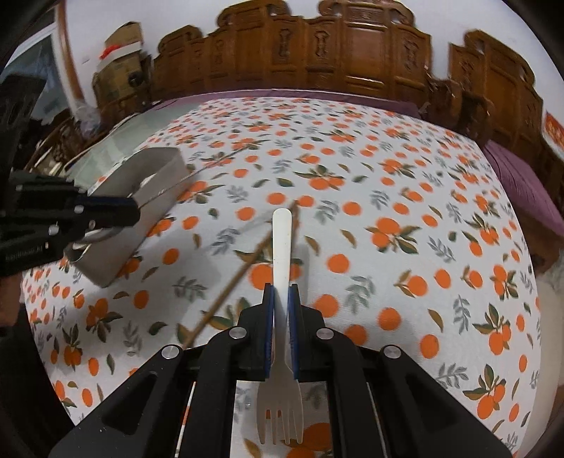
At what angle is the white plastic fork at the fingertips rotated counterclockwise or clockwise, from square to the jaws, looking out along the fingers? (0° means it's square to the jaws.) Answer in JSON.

{"direction": "counterclockwise", "degrees": 1}

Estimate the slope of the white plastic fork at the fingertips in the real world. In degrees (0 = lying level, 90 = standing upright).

13°

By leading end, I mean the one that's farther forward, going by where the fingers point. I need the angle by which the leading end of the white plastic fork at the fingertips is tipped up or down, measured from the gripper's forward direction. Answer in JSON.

{"direction": "up", "degrees": 49}

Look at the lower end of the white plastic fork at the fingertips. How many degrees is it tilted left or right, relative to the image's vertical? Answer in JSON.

{"direction": "none", "degrees": 0}

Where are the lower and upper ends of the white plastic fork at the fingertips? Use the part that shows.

[282, 444] and [280, 208]

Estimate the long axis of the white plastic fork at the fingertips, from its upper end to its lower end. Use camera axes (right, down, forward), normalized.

[0.01, 0.88, -0.47]

